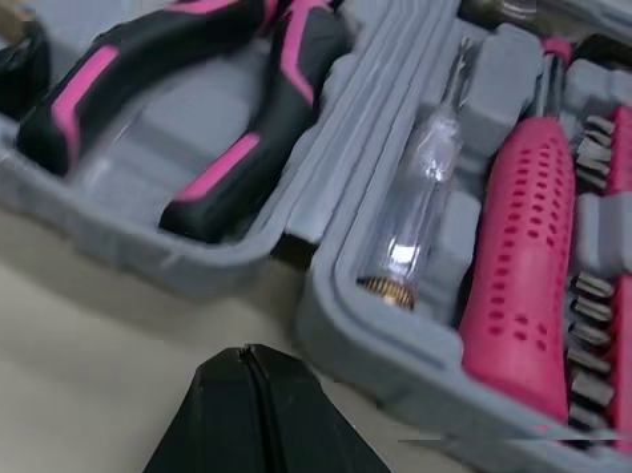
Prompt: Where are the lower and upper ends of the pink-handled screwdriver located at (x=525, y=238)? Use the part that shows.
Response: (x=504, y=414) and (x=547, y=40)

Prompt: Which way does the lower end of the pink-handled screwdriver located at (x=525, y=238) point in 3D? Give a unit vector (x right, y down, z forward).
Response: [-0.28, 0.64, -0.72]

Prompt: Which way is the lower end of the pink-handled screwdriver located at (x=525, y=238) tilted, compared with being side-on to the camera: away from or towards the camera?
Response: towards the camera

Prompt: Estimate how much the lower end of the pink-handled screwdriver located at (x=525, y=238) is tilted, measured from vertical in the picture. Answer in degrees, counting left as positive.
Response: 7

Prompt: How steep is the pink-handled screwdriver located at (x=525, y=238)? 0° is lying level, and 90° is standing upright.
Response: 3 deg

